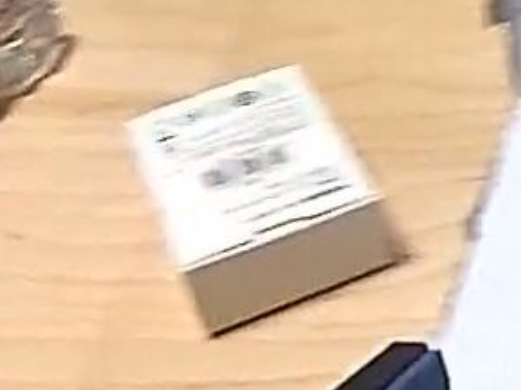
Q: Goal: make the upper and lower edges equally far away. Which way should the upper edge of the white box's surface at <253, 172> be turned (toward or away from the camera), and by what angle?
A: Turn it 52° toward the camera
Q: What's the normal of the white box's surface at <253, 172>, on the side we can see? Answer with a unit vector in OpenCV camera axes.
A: (-0.22, -0.75, -0.62)
